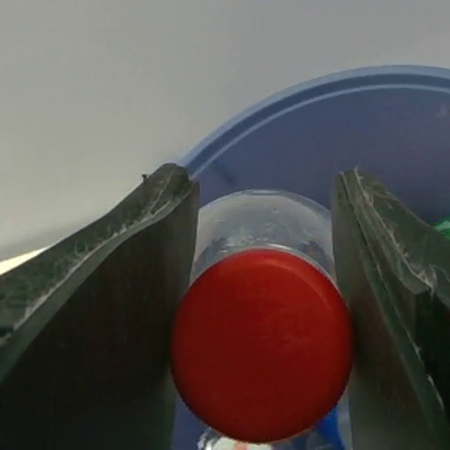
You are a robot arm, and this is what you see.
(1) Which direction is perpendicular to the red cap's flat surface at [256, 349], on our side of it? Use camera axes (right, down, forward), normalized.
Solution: x=-0.09, y=-0.09, z=-0.99
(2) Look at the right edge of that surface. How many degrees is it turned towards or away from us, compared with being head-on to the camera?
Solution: 2° towards
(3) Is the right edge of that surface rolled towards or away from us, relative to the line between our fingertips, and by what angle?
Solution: 1° towards
